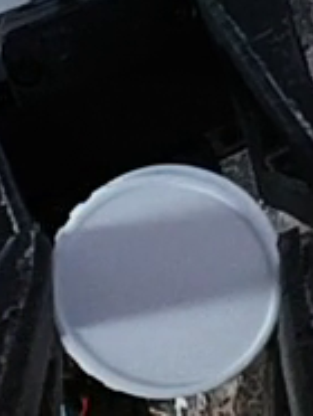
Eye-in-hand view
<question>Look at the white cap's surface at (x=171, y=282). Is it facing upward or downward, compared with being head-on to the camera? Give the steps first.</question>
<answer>Normal (right, down, forward): (-0.05, 0.08, -1.00)
Result: Down</answer>
